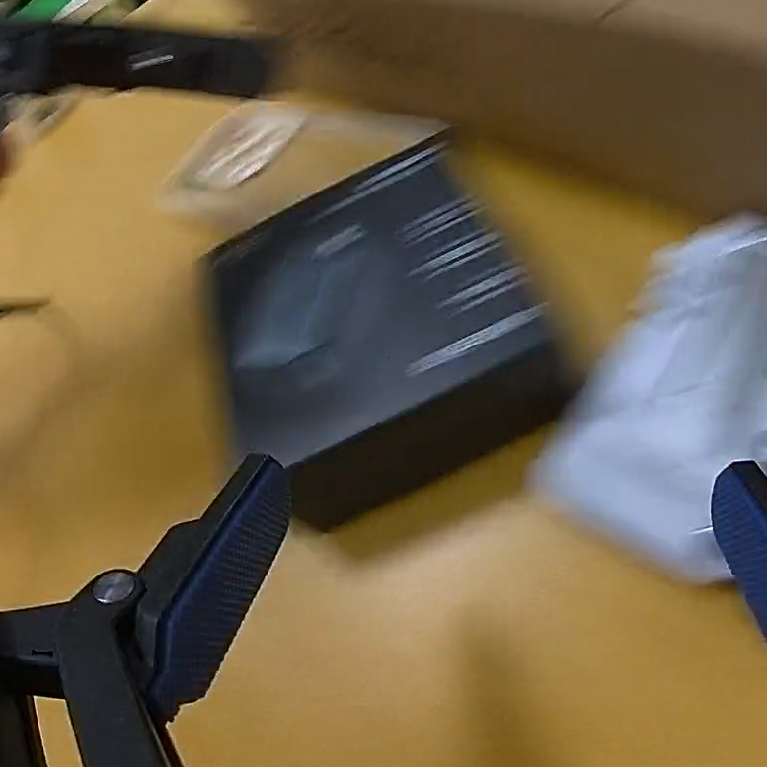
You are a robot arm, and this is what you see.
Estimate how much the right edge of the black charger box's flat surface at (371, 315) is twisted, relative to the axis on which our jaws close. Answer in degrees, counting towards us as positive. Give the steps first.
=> Normal (right, down, forward): (-0.35, -0.44, -0.82)
Line between the fingertips: (0.98, 0.02, -0.18)
Result: 12
